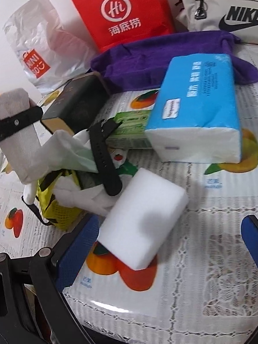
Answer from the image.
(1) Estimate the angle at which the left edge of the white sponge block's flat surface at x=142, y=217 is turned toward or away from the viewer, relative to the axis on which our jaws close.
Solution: toward the viewer by 2 degrees
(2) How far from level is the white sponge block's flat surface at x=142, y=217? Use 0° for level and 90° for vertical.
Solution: 23 degrees
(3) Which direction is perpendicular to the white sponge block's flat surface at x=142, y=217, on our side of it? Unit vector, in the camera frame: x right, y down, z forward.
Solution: [-0.18, -0.23, -0.96]
